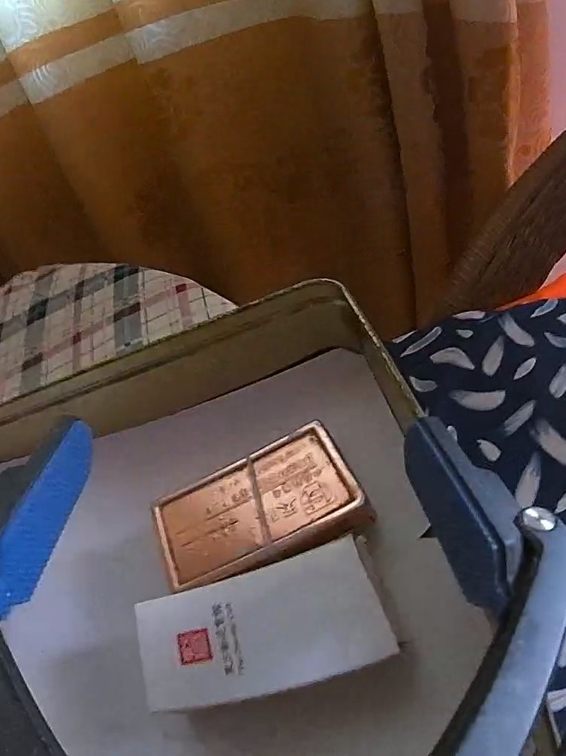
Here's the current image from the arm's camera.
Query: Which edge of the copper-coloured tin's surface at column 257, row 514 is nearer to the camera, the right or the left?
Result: The right edge.
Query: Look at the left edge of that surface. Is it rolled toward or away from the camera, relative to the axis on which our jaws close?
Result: Away from the camera.
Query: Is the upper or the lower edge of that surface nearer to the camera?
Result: The lower edge.
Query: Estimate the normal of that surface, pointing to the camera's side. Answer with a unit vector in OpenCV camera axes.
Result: (-0.34, -0.63, -0.70)
